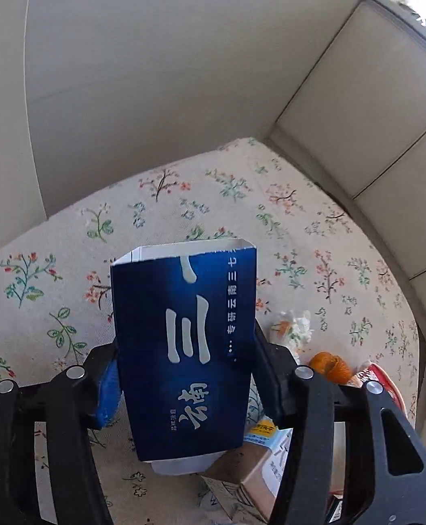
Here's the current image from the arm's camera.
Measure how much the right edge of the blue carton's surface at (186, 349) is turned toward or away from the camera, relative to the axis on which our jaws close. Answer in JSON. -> {"direction": "away", "degrees": 8}
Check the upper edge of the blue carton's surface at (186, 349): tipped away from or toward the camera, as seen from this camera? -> toward
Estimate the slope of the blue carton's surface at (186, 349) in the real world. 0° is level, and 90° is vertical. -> 32 degrees
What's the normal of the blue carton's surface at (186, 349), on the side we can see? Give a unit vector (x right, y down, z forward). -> (0.23, 0.08, -0.97)
